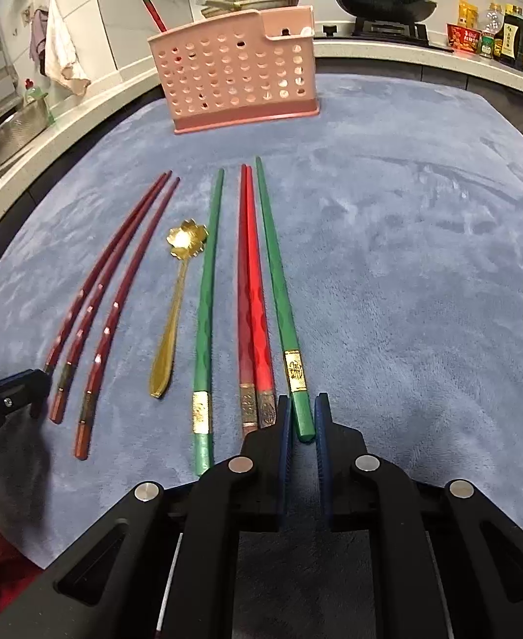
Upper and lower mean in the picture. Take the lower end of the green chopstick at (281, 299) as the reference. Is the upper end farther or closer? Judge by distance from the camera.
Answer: Farther.
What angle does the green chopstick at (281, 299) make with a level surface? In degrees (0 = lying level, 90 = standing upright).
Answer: 1 deg.
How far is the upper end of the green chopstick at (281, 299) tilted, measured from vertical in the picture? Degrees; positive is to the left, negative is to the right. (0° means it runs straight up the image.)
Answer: 10
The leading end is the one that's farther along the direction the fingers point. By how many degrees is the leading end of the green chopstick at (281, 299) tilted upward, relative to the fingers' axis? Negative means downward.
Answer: 43
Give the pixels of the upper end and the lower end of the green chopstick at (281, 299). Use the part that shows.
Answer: (257, 156) and (308, 442)
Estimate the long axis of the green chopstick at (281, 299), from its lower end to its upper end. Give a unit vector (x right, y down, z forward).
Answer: x=-0.11, y=-0.82, z=0.57
